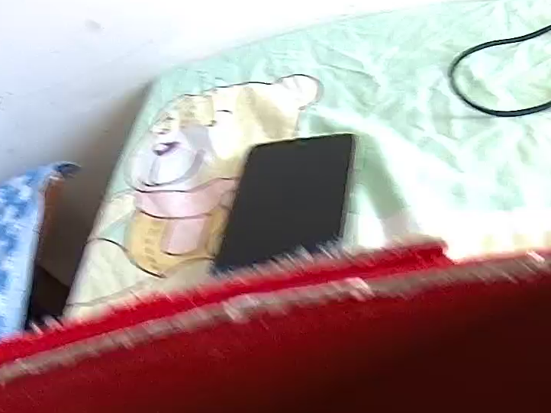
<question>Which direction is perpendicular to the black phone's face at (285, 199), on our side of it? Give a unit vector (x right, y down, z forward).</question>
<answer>x=-0.31, y=-0.67, z=-0.67</answer>
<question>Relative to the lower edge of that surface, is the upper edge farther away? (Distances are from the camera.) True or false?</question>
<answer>True</answer>
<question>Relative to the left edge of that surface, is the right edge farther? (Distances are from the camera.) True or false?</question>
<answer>False</answer>
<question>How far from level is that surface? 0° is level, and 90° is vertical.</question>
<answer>2 degrees</answer>
